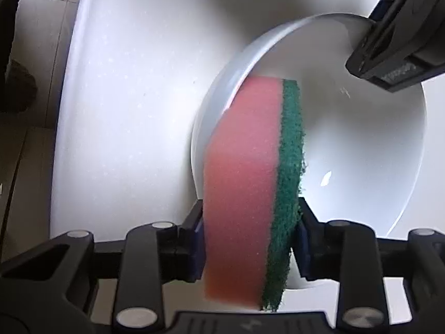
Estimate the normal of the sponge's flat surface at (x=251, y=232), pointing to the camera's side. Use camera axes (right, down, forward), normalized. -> (-0.19, 0.27, -0.94)
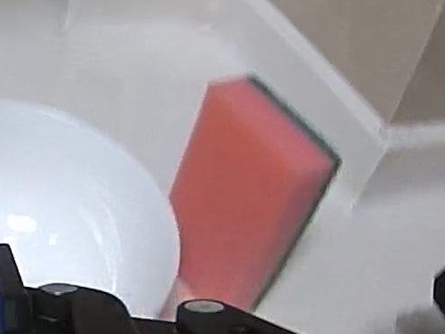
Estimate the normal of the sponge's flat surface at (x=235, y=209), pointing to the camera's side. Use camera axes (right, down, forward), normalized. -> (-0.64, 0.13, -0.76)
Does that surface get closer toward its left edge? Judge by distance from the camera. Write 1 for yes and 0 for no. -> 0
